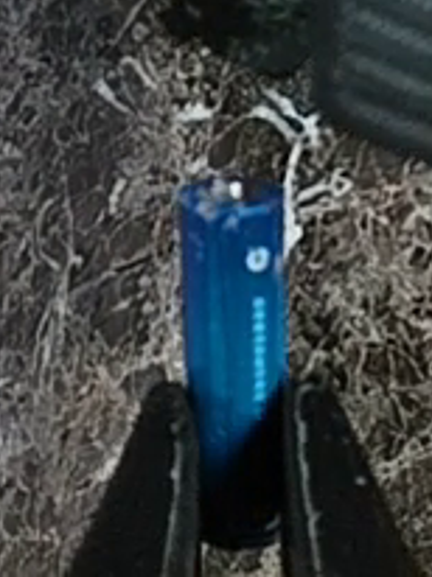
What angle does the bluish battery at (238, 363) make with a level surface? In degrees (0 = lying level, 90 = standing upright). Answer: 37 degrees
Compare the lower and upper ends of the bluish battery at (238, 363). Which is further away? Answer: the lower end
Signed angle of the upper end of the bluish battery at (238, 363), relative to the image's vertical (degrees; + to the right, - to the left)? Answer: 0
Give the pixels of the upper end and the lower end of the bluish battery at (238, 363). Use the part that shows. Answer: (238, 180) and (238, 547)
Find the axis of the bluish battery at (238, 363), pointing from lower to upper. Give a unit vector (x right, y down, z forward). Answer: (0.00, -0.95, -0.31)
